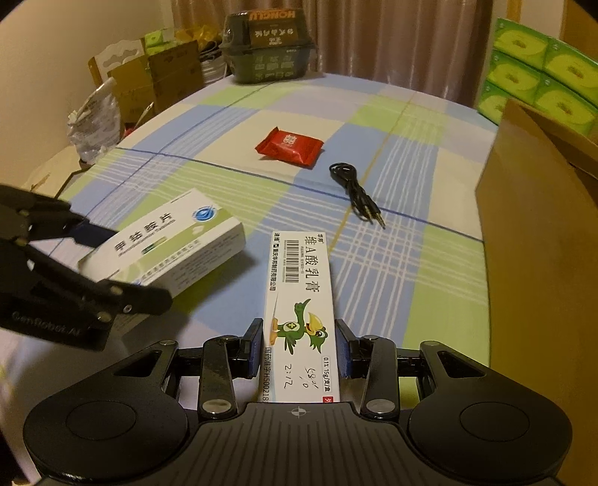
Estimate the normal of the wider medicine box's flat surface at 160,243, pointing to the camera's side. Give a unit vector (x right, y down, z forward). [0.00, -0.69, -0.72]
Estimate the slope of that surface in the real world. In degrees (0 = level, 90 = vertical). 3 degrees
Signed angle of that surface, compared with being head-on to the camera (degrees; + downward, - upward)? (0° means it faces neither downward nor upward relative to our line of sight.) -48
